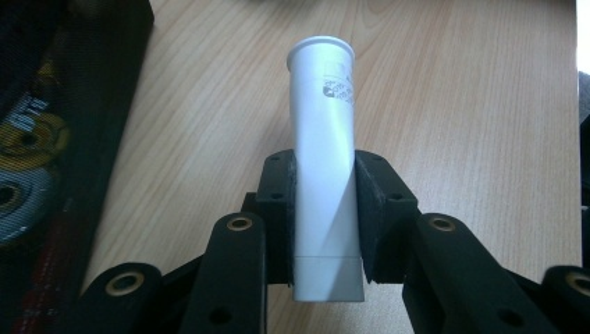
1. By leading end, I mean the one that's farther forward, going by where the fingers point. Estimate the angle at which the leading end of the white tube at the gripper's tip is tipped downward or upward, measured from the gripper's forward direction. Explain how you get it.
Ends: upper x=318, y=36; lower x=330, y=301
Axis, lower to upper (right, down, forward): x=-0.01, y=-0.95, z=0.32
Fingers: x=0.00, y=-0.32, z=0.95
Result: 53 degrees upward
